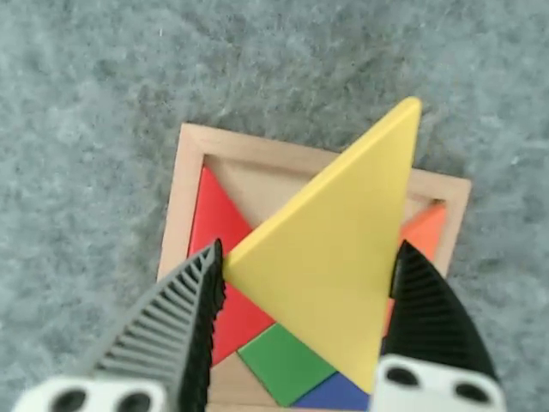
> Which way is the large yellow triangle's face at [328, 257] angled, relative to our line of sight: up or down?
Down
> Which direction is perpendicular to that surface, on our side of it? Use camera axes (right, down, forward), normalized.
(-0.01, 0.43, -0.90)
